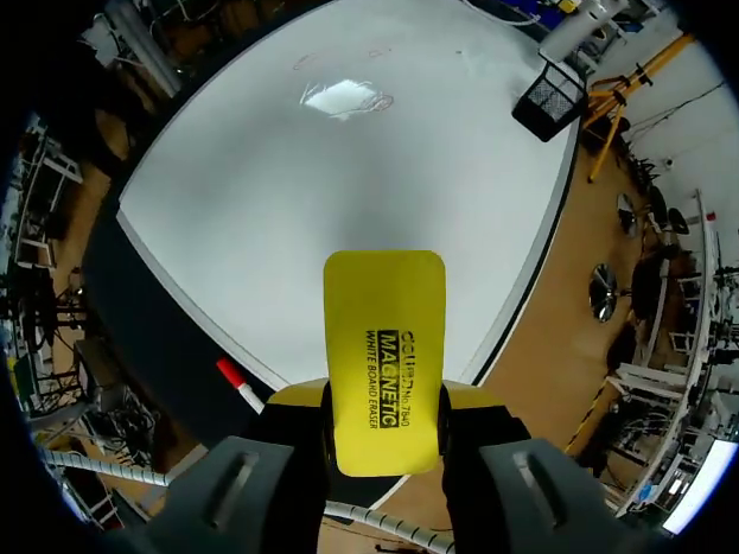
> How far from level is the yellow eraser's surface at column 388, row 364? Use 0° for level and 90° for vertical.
2 degrees
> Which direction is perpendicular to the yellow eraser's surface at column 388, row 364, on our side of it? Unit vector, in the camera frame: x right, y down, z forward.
x=-0.01, y=-0.05, z=-1.00
